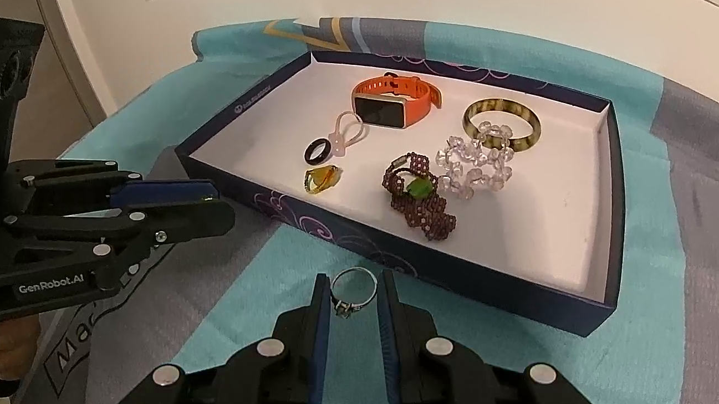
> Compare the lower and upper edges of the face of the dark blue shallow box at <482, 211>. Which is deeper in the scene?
Upper.
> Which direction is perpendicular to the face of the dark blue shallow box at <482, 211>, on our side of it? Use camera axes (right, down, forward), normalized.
x=-0.14, y=-0.67, z=-0.72
